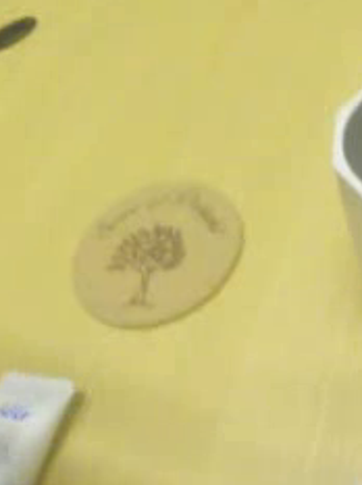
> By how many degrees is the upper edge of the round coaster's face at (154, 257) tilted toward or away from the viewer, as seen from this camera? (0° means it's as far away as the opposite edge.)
39° away.
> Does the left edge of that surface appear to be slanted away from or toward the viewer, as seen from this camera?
Away.
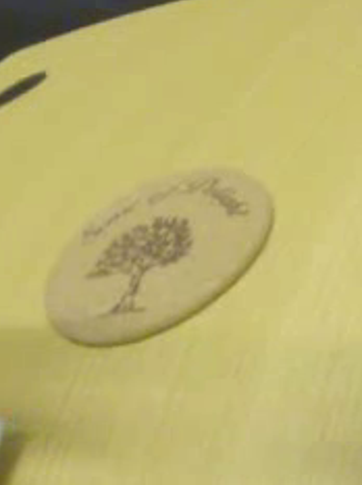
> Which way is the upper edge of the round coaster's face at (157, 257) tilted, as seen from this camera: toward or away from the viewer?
Away.
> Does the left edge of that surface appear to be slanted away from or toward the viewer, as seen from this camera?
Away.
